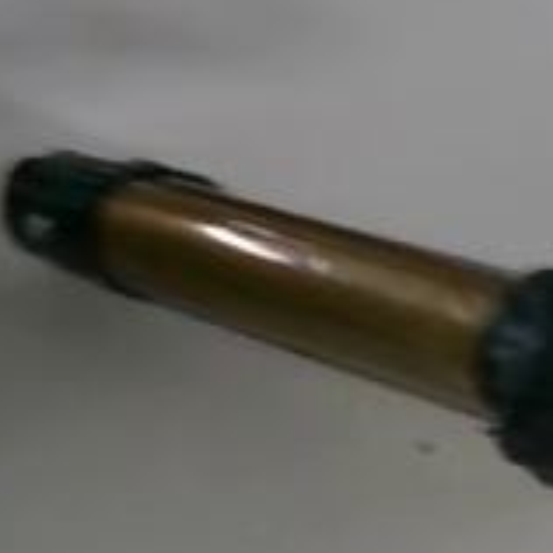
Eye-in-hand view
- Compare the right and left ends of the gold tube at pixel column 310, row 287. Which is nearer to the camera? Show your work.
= Ends: right column 503, row 349; left column 98, row 220
Axis, left to right (right, down, forward): [0.60, 0.18, -0.78]
Result: Right
